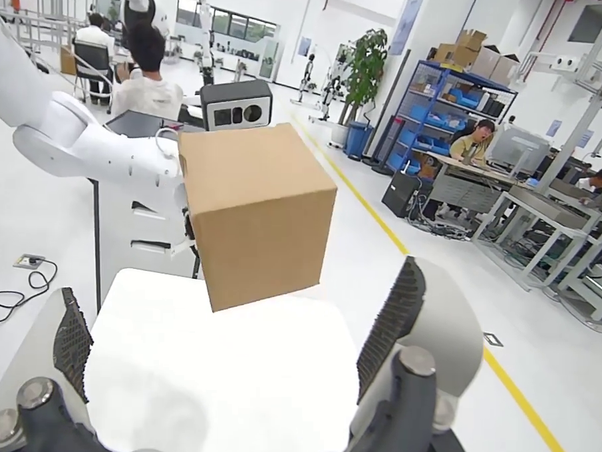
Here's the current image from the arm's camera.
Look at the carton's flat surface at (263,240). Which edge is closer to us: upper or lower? upper
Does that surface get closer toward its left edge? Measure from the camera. yep
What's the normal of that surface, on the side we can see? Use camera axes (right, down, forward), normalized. x=0.37, y=0.56, z=-0.74
